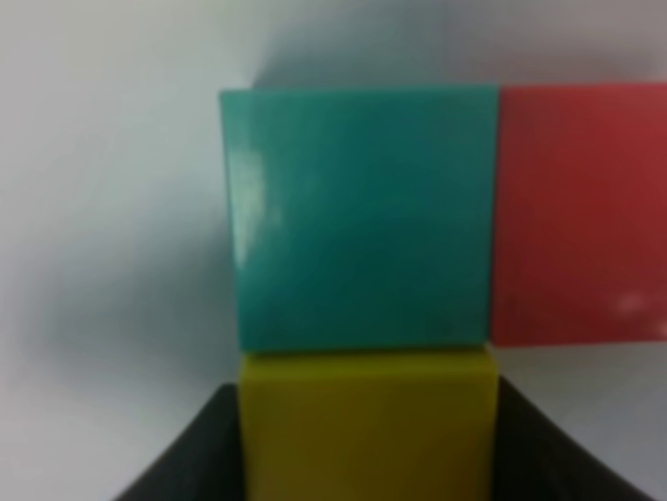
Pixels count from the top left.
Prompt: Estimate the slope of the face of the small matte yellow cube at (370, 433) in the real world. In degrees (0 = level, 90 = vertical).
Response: 2°.

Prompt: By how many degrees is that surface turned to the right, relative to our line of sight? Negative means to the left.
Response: 5

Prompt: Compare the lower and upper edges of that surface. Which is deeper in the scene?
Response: The lower edge.

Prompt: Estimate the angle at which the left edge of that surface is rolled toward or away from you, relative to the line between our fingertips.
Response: 0°.

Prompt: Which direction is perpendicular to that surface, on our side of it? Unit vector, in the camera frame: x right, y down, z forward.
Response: (0.02, 0.25, -0.97)

